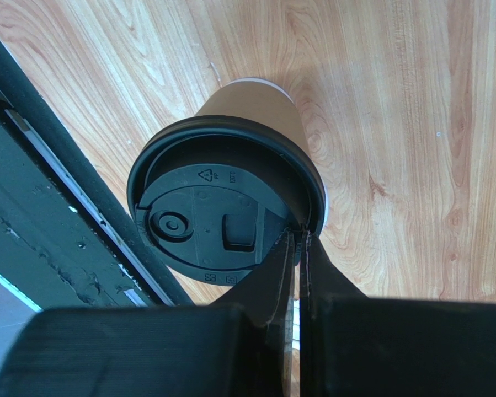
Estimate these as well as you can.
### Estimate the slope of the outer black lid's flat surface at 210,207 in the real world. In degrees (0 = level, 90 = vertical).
5°

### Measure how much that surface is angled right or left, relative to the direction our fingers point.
4° left

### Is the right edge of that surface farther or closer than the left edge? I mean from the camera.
Closer

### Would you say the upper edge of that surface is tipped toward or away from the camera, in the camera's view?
Toward

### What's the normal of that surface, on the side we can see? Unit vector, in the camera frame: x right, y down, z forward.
(-0.18, 0.57, -0.80)

